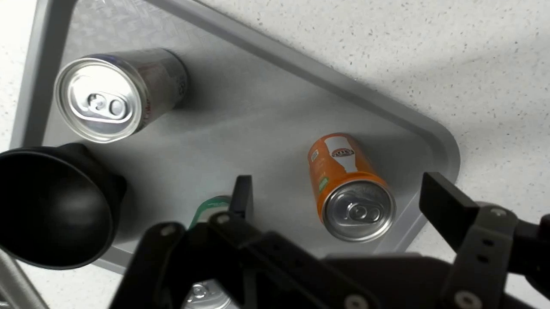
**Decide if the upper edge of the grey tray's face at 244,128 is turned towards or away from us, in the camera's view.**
Towards us

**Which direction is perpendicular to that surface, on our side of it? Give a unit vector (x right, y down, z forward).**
x=0.00, y=0.37, z=-0.93

